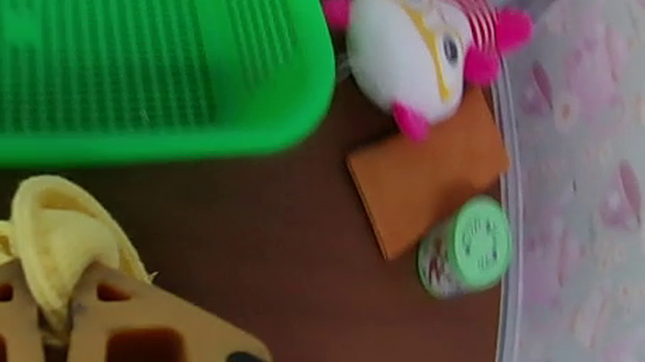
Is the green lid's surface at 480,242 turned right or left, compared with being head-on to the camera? Right.
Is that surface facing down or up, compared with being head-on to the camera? Up.
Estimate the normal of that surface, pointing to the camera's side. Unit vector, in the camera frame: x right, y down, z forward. (0.47, -0.20, -0.86)
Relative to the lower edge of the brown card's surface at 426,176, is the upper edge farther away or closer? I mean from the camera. Farther away.
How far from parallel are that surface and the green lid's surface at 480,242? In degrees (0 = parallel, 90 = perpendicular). 3°.
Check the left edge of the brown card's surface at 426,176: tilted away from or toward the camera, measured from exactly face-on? Toward the camera.
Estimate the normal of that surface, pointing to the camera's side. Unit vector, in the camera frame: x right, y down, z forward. (0.46, -0.14, -0.87)
